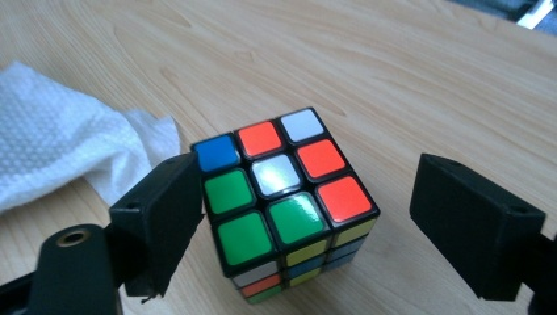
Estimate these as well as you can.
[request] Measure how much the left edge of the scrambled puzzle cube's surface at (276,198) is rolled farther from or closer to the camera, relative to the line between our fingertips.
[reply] 3° farther from the camera
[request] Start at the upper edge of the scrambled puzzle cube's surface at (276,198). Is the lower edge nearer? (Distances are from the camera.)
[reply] yes
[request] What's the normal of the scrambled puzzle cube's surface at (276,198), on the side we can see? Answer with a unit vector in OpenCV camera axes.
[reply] x=-0.04, y=-0.54, z=-0.84
